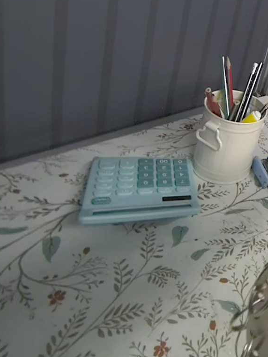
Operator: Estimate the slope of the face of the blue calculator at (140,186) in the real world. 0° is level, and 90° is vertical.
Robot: 7°.
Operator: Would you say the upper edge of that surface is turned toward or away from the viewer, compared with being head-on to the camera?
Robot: Away from the viewer.
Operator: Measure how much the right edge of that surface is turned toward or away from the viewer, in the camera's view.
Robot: 7° away from the viewer.
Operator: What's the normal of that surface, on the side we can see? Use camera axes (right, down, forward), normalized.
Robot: [0.07, -0.82, -0.57]
